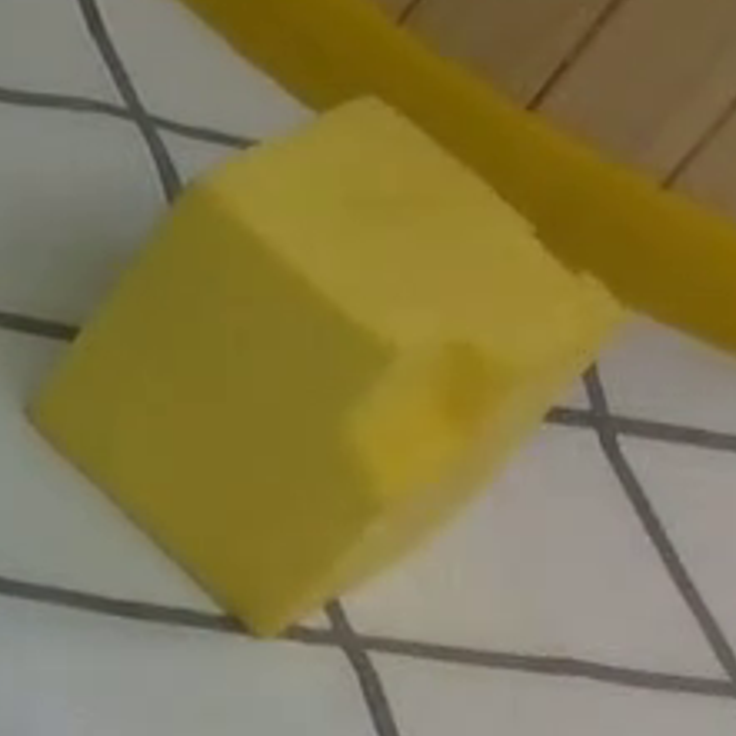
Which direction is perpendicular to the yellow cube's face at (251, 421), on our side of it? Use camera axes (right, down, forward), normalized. [-0.47, 0.28, -0.84]
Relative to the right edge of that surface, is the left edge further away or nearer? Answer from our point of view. further away
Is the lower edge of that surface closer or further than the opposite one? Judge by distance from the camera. further
